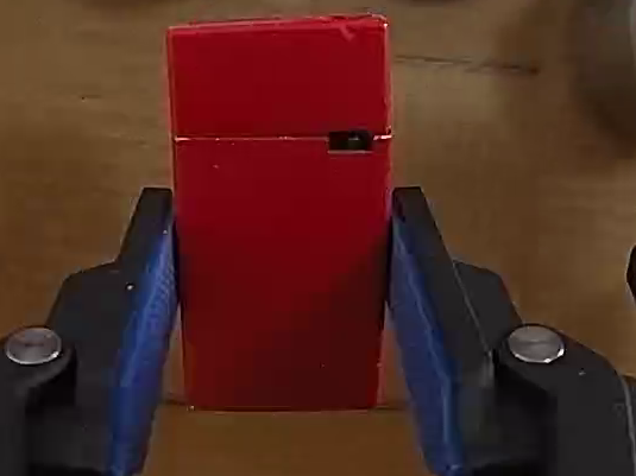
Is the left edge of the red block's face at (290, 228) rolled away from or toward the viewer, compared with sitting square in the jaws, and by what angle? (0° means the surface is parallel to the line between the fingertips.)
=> 0°.
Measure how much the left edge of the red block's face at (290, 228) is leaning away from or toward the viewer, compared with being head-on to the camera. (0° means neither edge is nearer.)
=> Toward by 1°.
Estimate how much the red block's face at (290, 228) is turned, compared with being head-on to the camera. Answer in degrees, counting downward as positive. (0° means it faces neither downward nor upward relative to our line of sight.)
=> 22
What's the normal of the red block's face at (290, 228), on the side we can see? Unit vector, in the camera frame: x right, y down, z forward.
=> (0.06, 0.38, -0.92)
